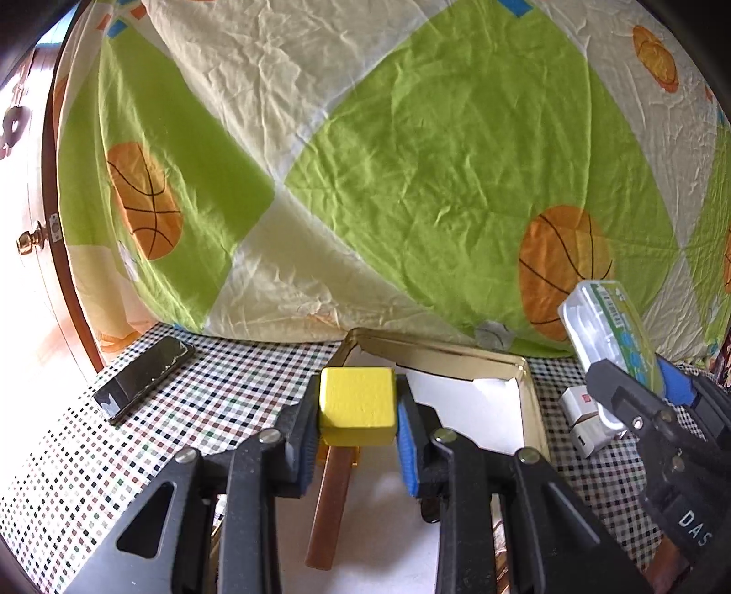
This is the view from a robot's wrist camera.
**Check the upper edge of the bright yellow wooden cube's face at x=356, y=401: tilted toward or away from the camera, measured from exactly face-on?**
Away from the camera.

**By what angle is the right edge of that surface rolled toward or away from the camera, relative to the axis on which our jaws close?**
Toward the camera by 3 deg.

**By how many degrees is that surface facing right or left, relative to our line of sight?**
Left by 2 deg.

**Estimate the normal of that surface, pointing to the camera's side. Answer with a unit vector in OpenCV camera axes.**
(-0.01, -0.66, -0.75)

